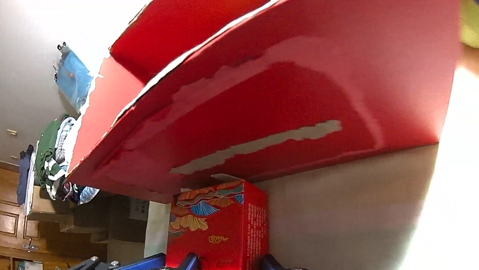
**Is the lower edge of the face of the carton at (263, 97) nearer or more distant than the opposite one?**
More distant

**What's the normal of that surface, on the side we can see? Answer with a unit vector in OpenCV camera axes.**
x=0.02, y=0.86, z=-0.51

